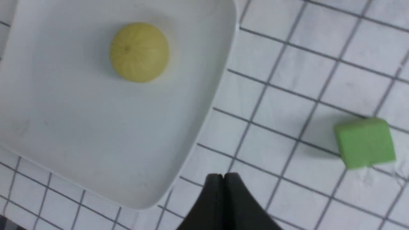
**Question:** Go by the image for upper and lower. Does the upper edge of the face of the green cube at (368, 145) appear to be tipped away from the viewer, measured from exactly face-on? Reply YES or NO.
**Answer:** NO

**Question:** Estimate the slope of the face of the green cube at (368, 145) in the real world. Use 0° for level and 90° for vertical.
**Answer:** 3 degrees

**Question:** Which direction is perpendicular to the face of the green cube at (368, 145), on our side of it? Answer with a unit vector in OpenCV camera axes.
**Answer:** [-0.28, 0.08, -0.96]

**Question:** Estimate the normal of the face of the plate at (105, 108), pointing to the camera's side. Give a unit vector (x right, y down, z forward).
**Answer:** [-0.24, 0.07, -0.97]

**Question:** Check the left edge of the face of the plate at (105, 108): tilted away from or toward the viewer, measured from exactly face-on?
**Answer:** away

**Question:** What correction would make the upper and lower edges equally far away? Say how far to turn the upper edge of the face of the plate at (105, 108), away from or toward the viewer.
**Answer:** turn it away from the viewer by 4 degrees

